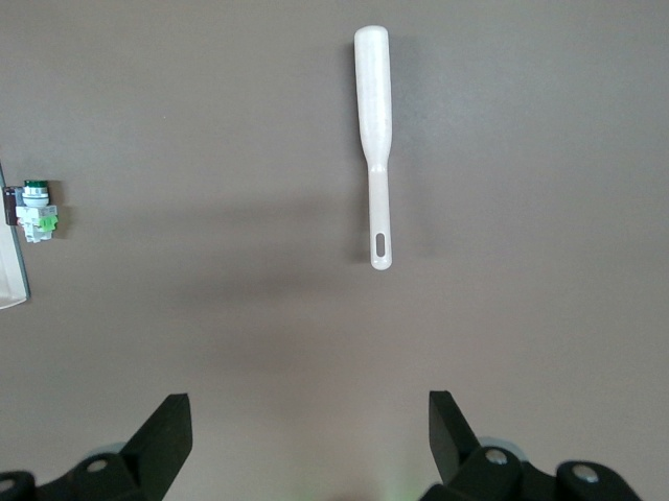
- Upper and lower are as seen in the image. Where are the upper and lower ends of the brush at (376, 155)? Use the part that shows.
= (370, 26) and (382, 269)
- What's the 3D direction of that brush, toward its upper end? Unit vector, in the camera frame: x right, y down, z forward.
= (-0.07, -0.97, -0.21)
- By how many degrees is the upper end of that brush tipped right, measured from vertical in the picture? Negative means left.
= -3
